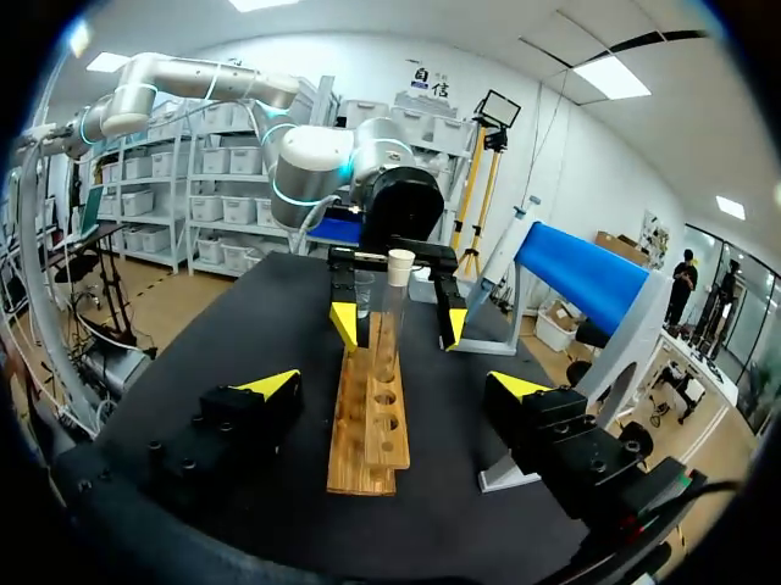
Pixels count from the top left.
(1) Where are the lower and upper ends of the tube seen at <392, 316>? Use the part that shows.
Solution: <381, 382> and <403, 249>
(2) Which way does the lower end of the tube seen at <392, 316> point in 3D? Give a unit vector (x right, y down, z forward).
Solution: [-0.14, 0.88, 0.46]
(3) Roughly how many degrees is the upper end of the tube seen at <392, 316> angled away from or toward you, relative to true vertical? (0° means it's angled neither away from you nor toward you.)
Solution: 3 degrees toward
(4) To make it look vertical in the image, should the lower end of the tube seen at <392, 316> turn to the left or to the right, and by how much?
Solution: turn it 10 degrees right
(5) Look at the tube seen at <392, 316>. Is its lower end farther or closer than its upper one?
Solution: farther
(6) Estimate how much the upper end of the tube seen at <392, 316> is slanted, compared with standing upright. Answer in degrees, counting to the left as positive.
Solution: 2
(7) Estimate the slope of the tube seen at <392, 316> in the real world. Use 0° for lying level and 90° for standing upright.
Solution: 86 degrees
